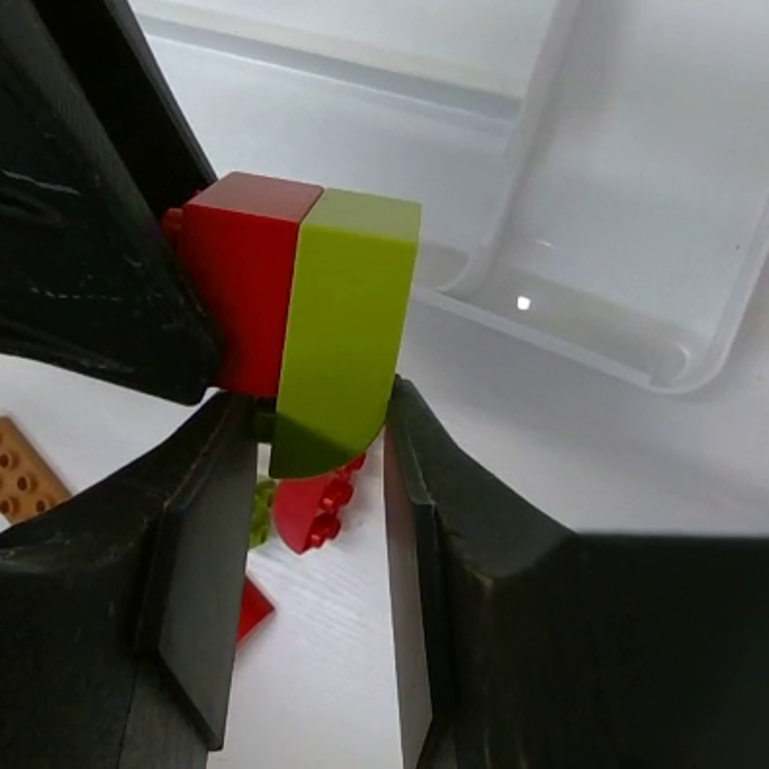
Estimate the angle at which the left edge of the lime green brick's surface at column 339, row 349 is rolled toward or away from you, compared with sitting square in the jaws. 4° away
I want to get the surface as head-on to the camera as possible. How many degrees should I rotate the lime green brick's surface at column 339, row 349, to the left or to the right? Turn it 5° right
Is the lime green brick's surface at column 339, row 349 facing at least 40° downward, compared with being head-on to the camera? No
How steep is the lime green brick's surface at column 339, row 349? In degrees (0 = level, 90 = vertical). 25°
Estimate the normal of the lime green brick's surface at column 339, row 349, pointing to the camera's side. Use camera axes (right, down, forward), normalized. [-0.03, 0.39, -0.92]
